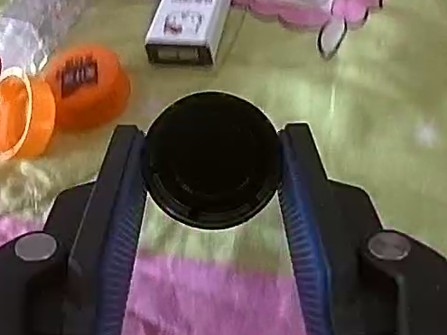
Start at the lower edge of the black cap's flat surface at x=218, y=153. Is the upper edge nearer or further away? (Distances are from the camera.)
nearer
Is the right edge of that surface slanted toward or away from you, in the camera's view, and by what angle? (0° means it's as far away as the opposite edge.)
5° toward
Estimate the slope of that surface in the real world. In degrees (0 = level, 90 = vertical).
50°
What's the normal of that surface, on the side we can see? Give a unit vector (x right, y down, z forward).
x=-0.08, y=0.32, z=-0.95
